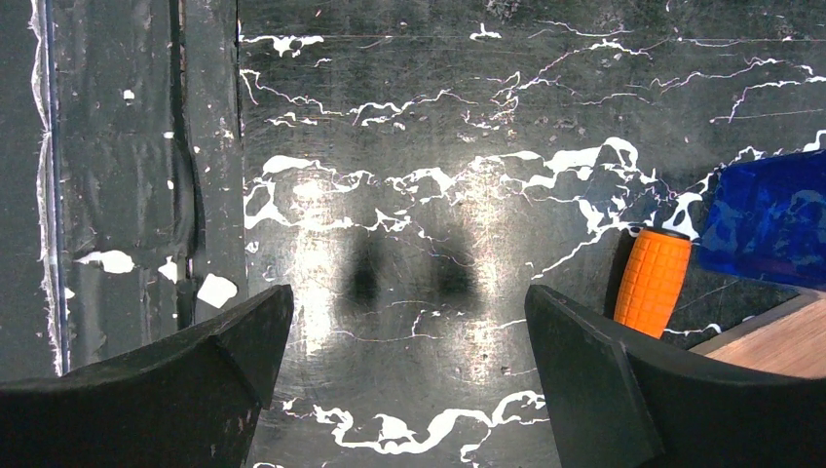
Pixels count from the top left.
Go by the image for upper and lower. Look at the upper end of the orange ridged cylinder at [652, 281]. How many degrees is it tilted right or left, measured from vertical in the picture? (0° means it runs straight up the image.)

20 degrees right.

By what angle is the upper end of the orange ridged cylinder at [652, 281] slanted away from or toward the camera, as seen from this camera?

5 degrees toward the camera.

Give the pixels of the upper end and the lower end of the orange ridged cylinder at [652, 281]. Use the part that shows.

[670, 231] and [634, 330]

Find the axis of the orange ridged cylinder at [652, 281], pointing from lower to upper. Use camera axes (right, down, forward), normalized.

x=0.26, y=-0.96, z=-0.14

